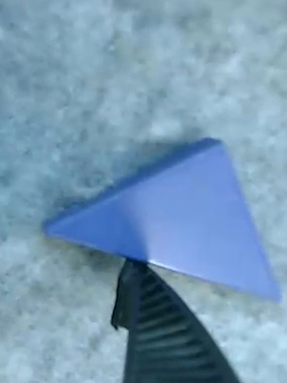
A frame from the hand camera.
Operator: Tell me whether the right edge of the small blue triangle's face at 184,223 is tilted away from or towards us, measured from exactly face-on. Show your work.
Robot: Normal (right, down, forward): [0.31, 0.23, -0.92]
Result: Away.
